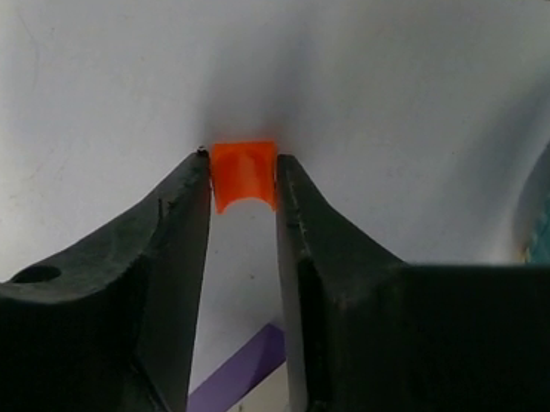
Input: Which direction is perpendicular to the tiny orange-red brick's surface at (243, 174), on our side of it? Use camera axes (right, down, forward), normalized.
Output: x=-0.02, y=0.47, z=-0.88
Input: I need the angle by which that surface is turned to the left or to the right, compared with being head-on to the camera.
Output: left by 4 deg
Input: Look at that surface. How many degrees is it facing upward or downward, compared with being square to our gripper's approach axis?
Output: up by 33 deg
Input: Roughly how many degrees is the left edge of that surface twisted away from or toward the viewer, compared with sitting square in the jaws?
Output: away by 1 deg
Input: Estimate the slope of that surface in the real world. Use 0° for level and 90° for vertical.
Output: 10 deg
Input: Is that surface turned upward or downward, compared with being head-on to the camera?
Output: down
